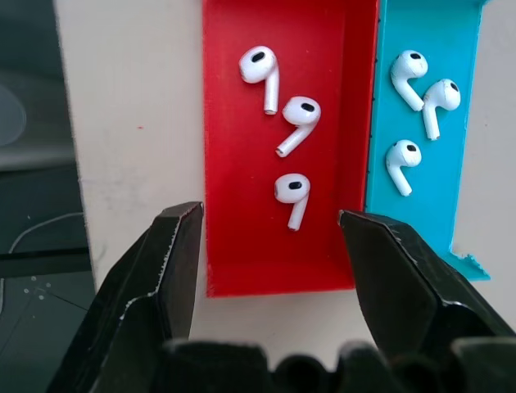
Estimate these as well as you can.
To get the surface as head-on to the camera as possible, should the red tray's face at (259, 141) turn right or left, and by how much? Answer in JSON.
{"turn": "left", "degrees": 10}

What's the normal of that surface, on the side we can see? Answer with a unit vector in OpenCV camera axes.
[0.16, 0.20, -0.97]

